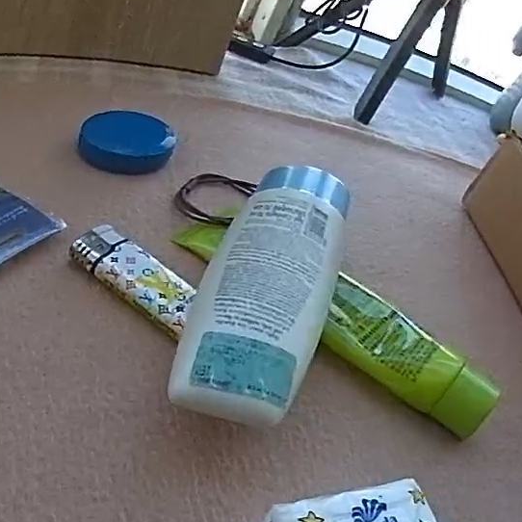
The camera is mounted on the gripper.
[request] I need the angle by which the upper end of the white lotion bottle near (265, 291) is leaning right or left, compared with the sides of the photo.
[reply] 19° right.
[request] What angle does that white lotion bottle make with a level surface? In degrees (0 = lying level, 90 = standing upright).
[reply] 4°.
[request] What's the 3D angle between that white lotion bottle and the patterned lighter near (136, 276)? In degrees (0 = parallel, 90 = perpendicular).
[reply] 64°.
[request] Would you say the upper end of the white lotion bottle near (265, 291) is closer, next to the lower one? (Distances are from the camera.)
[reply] No.
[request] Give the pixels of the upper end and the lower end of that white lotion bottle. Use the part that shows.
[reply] (309, 165) and (223, 421)
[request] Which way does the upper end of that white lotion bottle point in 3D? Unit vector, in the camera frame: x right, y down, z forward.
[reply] x=0.22, y=-0.62, z=0.75
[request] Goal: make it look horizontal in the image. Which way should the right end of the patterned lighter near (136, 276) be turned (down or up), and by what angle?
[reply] Turn it 39° up.
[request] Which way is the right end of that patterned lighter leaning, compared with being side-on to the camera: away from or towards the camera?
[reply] Towards the camera.
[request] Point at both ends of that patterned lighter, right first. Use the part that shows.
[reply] (191, 321) and (81, 233)
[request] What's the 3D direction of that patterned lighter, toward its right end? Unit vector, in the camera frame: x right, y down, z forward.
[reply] x=0.74, y=0.59, z=-0.32
